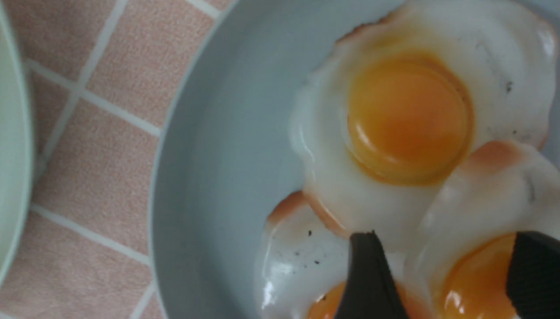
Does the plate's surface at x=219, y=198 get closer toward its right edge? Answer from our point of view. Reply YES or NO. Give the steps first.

Normal (right, down, forward): [0.27, 0.22, -0.94]
Result: NO

